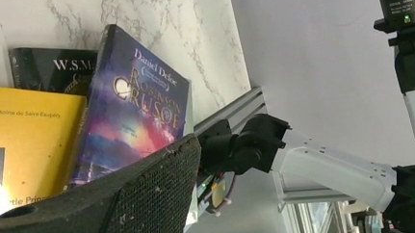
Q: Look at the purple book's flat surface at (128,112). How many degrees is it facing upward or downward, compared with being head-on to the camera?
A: Up by 12 degrees
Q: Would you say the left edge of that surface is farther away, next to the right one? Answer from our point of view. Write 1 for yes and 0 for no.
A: 0
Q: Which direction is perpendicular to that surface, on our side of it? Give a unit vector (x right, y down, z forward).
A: [0.85, -0.14, -0.51]
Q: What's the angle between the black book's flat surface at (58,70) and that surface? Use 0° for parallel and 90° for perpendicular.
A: 3 degrees
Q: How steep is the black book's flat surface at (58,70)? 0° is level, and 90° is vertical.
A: 2 degrees
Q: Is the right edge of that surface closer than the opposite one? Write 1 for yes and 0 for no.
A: 0
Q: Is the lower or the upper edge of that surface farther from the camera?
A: Upper
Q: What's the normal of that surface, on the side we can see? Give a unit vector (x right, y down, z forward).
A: [0.82, -0.13, -0.55]
